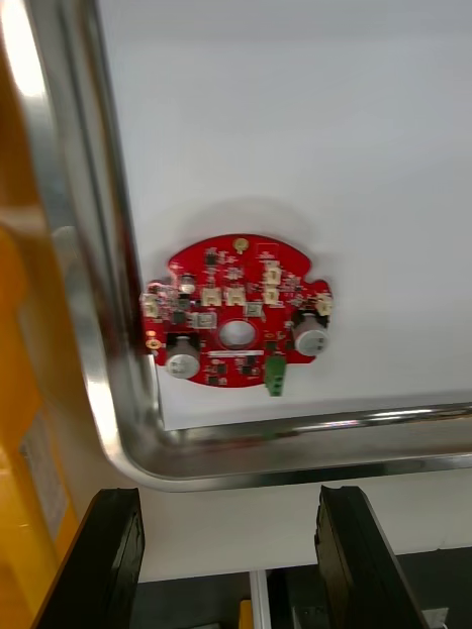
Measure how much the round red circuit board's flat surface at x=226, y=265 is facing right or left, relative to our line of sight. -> right by 3°
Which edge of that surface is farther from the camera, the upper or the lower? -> the lower edge
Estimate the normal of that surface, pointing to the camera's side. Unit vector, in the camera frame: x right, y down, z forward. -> [0.07, 0.57, -0.82]
